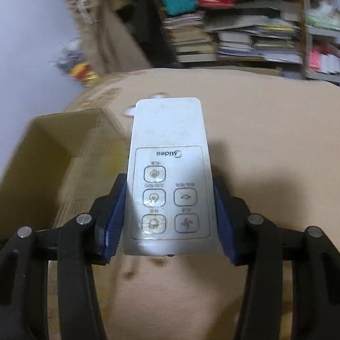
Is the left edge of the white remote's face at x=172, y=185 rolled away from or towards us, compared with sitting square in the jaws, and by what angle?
3° away.
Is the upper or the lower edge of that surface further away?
Upper.
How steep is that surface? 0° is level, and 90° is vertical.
18°.
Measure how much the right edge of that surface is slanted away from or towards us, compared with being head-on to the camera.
2° towards.
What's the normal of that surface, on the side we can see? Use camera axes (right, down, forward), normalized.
[-0.04, -0.40, -0.92]
